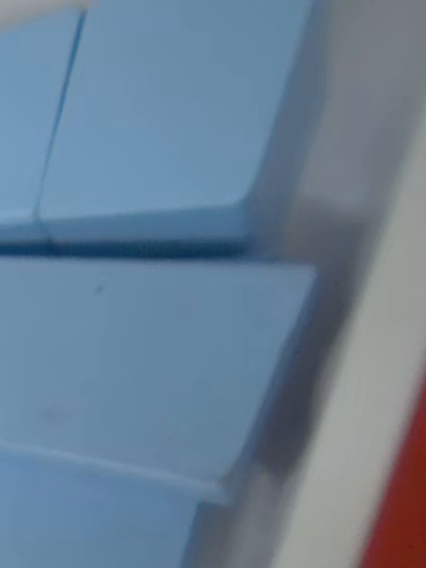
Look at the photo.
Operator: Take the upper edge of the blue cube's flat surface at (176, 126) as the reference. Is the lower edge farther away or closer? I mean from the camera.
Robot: closer
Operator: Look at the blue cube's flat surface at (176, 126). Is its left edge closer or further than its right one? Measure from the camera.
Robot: further
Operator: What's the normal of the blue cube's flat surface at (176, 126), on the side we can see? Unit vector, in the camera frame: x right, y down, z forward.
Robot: [-0.17, -0.29, -0.94]
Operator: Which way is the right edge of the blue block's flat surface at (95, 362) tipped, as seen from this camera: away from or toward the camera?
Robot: toward
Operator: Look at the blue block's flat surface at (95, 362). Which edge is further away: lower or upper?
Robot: upper
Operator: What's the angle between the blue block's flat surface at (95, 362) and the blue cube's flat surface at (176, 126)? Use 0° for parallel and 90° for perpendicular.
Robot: 1 degree
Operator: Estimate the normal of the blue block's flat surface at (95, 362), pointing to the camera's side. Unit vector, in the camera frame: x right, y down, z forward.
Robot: [-0.16, -0.30, -0.94]
